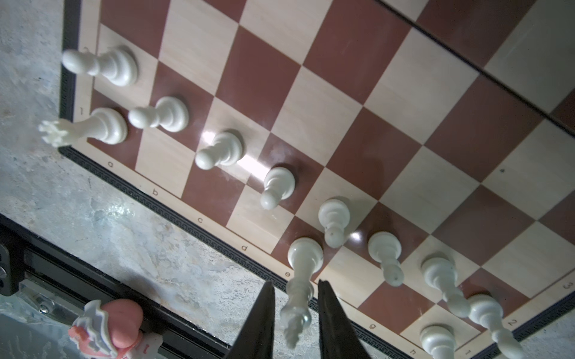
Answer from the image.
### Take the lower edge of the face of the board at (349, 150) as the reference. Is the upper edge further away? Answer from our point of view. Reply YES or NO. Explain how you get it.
Normal (right, down, forward): [-0.20, 0.35, -0.92]
Result: NO

